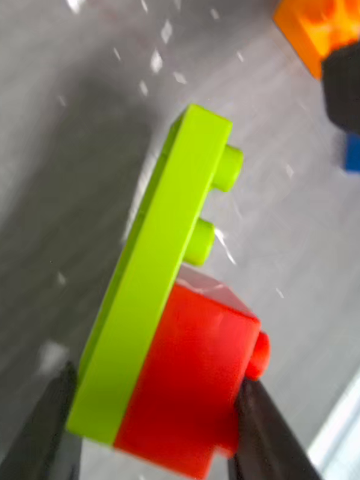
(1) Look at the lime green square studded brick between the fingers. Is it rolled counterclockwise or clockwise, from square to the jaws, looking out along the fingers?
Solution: CW.
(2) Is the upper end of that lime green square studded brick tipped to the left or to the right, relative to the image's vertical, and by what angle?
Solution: Right by 23 degrees.
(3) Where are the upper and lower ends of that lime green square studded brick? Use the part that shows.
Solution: 215,114 and 79,435
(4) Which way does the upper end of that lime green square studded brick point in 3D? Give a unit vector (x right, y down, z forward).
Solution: x=0.41, y=-0.91, z=0.11
